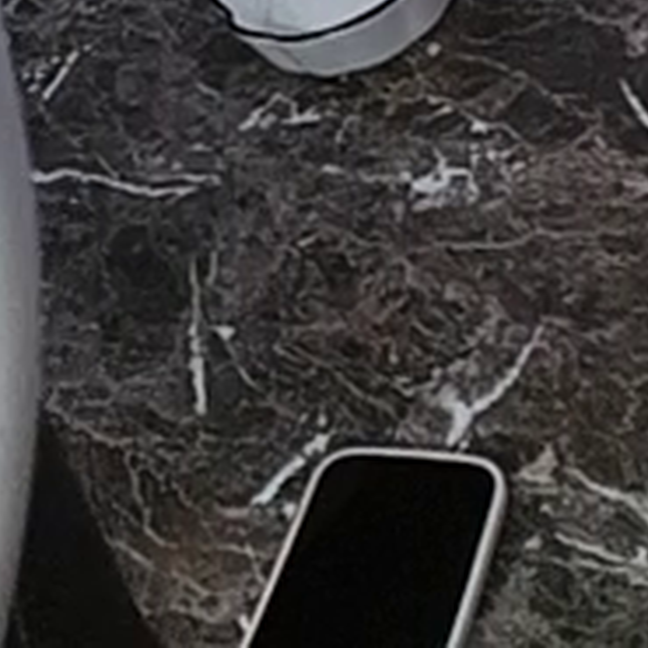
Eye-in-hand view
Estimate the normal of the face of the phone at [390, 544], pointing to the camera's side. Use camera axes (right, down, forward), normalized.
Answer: [-0.33, -0.53, -0.78]
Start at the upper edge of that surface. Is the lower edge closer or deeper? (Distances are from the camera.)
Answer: Closer
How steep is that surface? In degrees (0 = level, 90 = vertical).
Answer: 1°
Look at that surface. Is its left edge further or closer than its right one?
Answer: Further
